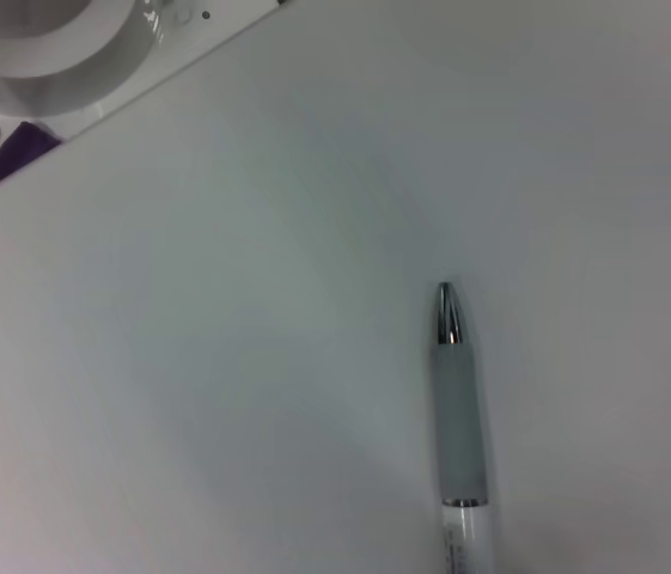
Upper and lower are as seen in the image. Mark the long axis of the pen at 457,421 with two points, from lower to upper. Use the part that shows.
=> 471,573 and 445,282
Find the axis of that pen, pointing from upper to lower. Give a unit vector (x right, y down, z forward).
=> x=0.05, y=0.98, z=-0.19
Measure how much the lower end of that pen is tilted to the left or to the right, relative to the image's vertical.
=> Right by 5 degrees.
